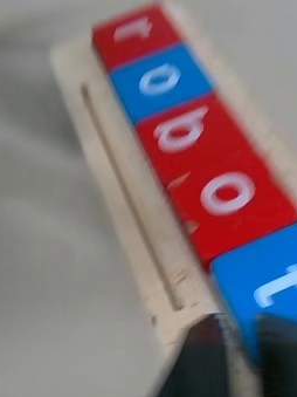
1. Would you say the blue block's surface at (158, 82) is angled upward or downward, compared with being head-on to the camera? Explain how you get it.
Normal (right, down, forward): (-0.24, -0.62, -0.75)
Result: up
